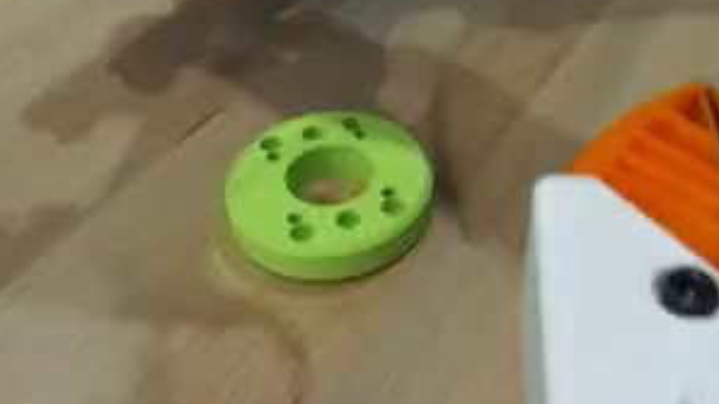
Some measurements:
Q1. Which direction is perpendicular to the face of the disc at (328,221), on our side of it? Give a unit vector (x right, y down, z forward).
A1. x=-0.07, y=-0.69, z=-0.72

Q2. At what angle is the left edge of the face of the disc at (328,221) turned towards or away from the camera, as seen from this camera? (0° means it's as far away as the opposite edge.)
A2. 7° away from the camera

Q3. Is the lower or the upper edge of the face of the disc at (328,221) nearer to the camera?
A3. the lower edge

